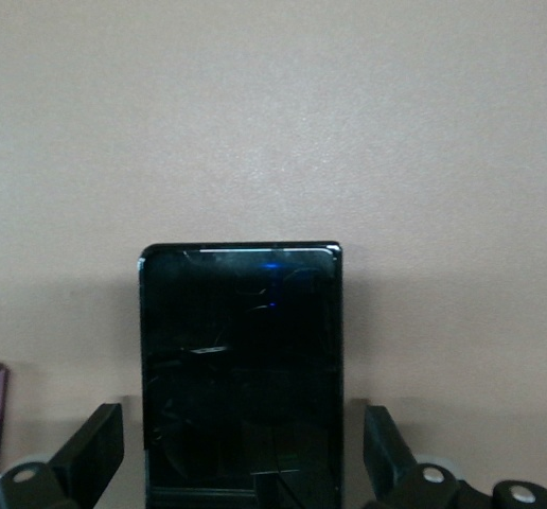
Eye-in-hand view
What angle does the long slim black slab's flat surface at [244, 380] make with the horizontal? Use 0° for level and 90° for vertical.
1°

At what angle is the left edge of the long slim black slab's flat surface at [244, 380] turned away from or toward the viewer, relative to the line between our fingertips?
Away from the viewer by 1°

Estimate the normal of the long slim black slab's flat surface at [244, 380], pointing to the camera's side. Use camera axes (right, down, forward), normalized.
(-0.01, 0.03, -1.00)

